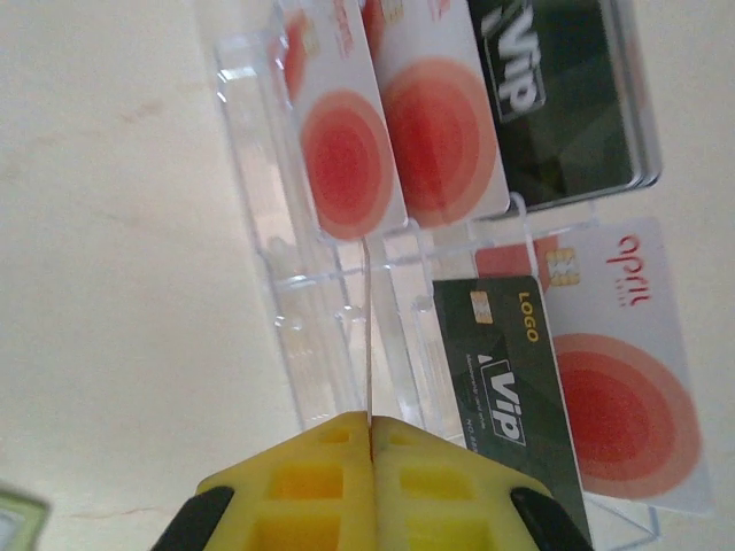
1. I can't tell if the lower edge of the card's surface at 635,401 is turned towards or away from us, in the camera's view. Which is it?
away
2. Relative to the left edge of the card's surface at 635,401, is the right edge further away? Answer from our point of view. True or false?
false
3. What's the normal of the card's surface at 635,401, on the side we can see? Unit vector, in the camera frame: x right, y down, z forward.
(-0.71, 0.14, -0.69)
